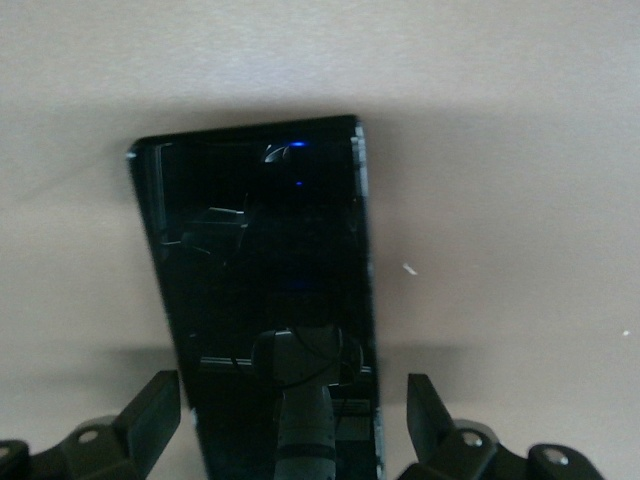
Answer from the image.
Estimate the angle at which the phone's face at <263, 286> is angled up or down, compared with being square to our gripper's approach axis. down by 11°
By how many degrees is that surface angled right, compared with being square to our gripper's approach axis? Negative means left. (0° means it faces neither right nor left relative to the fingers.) 0
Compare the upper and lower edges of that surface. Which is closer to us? upper
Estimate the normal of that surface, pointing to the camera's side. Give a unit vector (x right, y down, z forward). (0.01, 0.30, -0.95)
